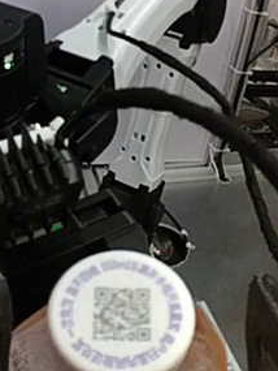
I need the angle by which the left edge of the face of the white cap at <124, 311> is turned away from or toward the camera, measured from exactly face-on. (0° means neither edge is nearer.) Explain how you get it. Normal (right, down, forward): x=0.11, y=-0.57, z=-0.82
Result: 5° toward the camera
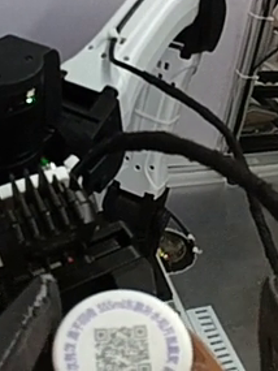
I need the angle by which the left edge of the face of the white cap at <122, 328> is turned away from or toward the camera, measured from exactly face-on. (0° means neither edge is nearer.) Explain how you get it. Normal (right, down, forward): x=-0.09, y=-0.56, z=-0.82
Result: 7° away from the camera
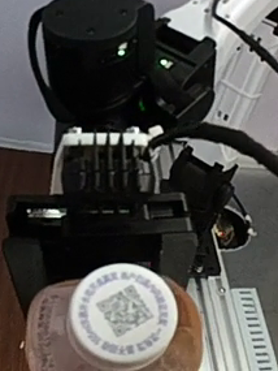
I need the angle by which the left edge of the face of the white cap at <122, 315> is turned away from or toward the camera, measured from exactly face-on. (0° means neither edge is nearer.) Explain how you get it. Normal (right, down, forward): x=0.13, y=-0.44, z=-0.89
Result: 6° toward the camera
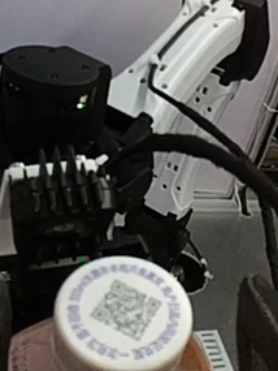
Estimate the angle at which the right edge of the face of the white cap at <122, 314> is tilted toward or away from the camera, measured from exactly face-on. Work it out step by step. Normal (right, down, forward): x=0.17, y=-0.66, z=-0.73
Result: 9° away from the camera
